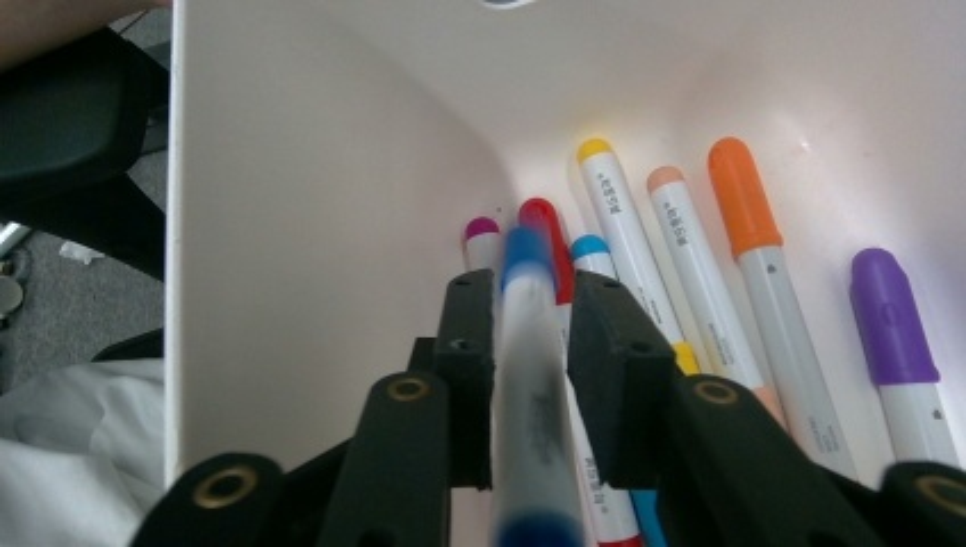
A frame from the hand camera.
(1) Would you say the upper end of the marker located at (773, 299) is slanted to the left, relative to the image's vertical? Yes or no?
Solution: yes
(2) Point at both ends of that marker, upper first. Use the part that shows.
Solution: (721, 139) and (831, 478)
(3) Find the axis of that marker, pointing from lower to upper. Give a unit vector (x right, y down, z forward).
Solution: (-0.15, -0.95, 0.28)
